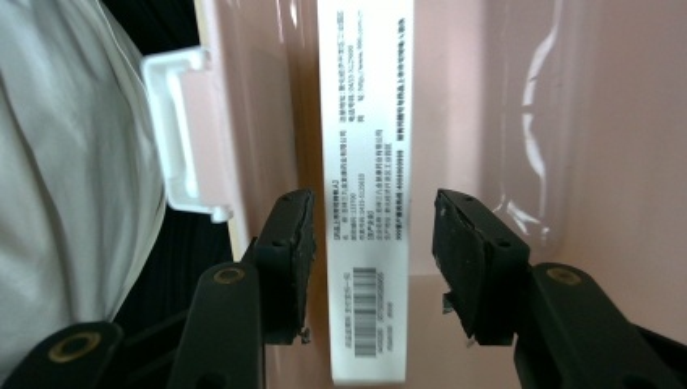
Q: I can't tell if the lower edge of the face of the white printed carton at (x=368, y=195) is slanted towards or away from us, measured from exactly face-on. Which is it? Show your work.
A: Normal (right, down, forward): [-0.04, 0.24, -0.97]
Result: away from us
